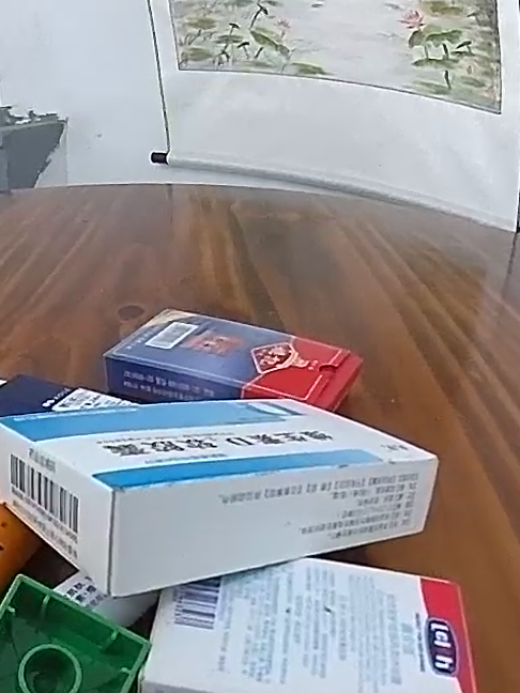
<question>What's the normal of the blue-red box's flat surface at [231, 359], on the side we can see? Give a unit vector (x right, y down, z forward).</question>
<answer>[0.08, -0.87, -0.48]</answer>
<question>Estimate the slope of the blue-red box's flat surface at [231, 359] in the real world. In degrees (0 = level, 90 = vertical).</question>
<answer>1°</answer>
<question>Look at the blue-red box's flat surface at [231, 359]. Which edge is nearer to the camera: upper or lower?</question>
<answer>lower</answer>
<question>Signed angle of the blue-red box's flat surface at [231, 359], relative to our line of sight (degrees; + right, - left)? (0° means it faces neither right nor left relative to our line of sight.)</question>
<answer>6</answer>
